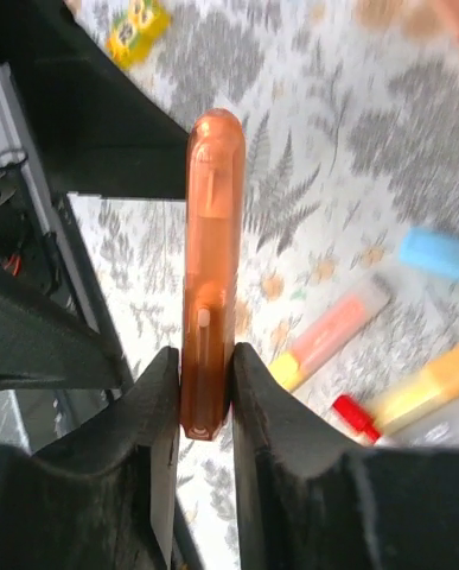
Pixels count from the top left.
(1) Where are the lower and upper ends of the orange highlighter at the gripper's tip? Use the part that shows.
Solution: [200, 440] and [218, 108]
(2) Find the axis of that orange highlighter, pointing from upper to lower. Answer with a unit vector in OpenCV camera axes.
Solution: x=-0.06, y=0.95, z=0.31
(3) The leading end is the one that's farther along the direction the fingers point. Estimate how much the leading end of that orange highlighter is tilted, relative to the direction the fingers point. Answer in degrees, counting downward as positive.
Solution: -59
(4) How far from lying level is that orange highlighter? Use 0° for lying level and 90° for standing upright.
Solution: 23°
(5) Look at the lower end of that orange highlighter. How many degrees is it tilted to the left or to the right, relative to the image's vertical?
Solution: 3° left
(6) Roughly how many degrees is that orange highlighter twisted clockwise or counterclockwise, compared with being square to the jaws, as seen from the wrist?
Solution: 4° CW
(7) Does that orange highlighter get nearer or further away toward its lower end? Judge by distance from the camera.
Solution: further away
